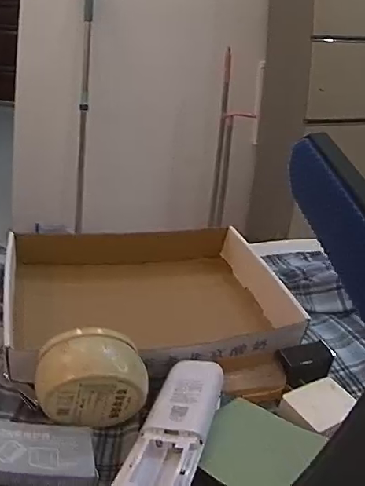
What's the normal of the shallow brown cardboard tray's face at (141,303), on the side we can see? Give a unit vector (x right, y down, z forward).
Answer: x=0.11, y=-0.87, z=-0.49
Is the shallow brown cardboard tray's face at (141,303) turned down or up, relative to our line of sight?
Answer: Up
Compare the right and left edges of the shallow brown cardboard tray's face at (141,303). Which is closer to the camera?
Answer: Left
